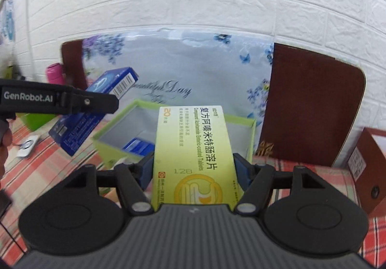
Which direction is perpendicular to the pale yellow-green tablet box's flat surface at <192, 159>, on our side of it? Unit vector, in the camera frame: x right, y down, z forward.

x=-0.02, y=-0.62, z=-0.78

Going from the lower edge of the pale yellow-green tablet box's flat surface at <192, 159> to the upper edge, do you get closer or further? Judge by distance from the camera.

Further

